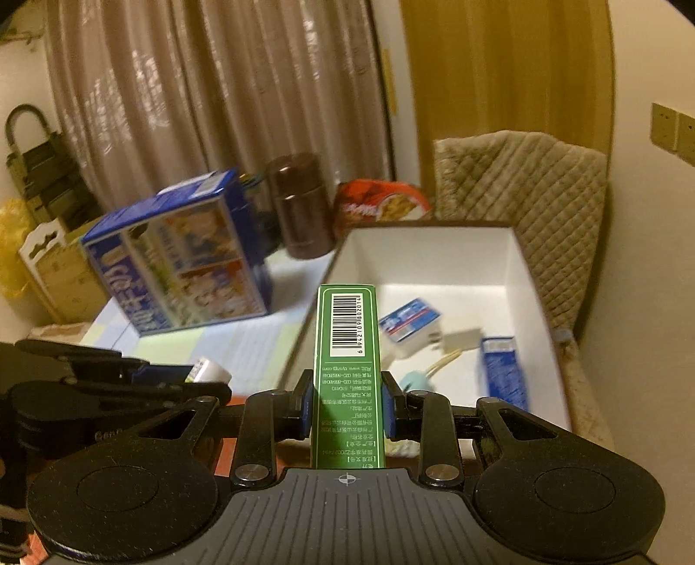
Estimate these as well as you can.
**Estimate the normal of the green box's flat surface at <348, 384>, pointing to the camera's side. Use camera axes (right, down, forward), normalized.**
(-0.03, -0.68, -0.74)

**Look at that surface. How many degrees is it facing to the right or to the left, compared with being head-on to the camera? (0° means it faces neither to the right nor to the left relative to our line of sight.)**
to the left by 2 degrees

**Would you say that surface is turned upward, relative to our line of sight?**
yep

